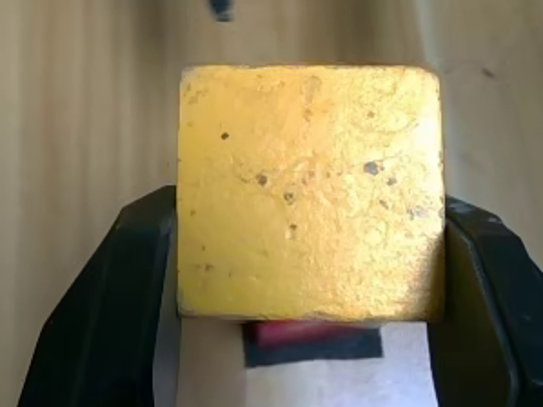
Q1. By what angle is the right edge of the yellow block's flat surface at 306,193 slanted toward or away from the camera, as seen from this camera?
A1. away from the camera by 5 degrees

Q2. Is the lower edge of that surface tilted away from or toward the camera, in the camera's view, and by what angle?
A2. toward the camera by 8 degrees

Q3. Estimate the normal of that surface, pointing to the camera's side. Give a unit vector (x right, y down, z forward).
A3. x=0.03, y=-0.12, z=-0.99

